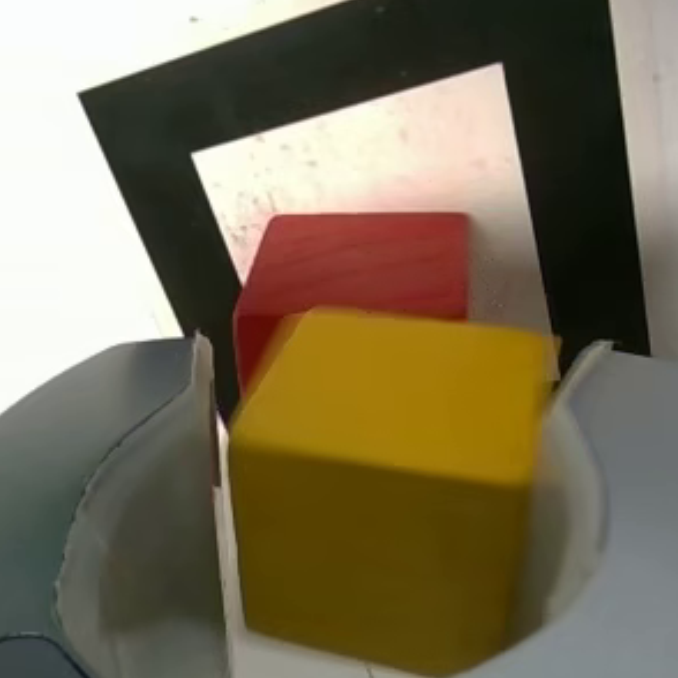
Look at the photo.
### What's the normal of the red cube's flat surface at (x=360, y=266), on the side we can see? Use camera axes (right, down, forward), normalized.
[-0.05, -0.82, -0.56]

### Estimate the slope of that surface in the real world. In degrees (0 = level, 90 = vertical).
88°

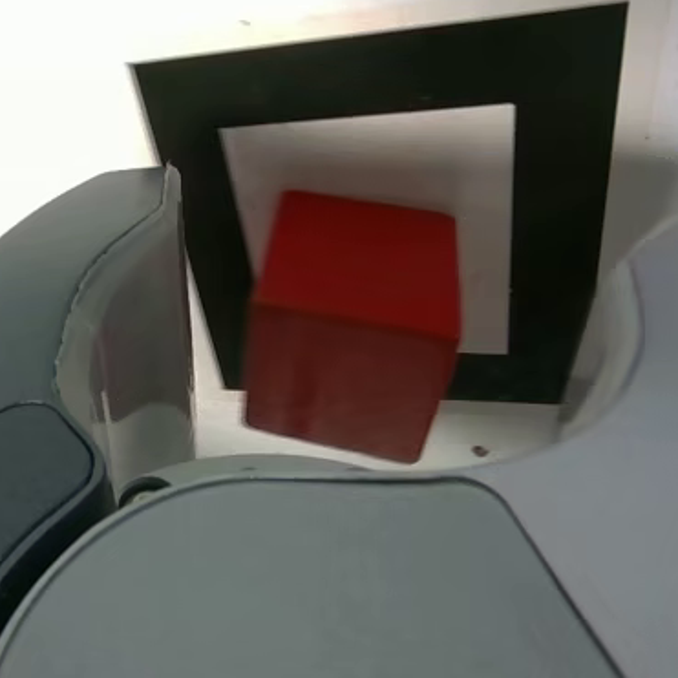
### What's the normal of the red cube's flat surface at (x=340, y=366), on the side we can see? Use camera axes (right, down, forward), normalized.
[-0.15, 0.68, -0.72]

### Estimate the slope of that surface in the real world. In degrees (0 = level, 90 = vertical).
3°

